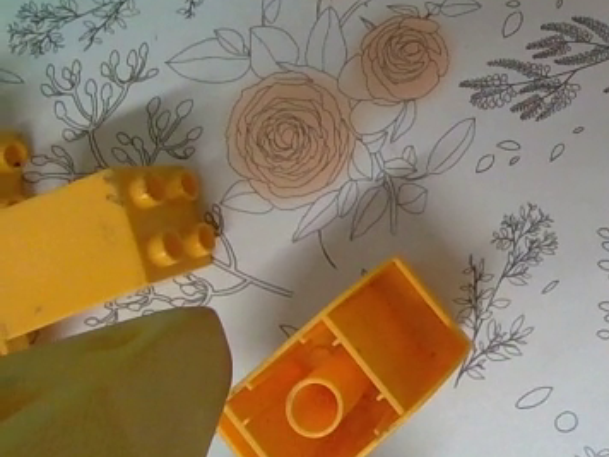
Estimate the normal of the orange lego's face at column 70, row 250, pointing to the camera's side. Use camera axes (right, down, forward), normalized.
x=-0.36, y=0.09, z=-0.93
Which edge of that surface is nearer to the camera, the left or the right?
Right
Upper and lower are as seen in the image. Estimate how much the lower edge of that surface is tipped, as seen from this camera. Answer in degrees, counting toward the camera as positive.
-7
